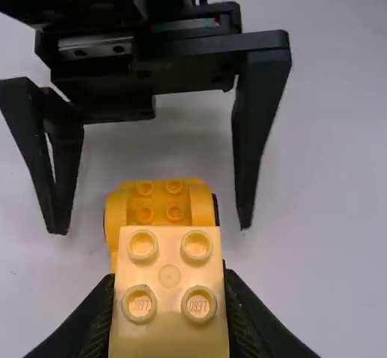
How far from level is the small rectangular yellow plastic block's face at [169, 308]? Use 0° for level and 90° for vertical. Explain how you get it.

Normal (right, down, forward): x=0.05, y=-0.45, z=-0.89
Up: x=0.00, y=-0.54, z=-0.84
Result: 7 deg.

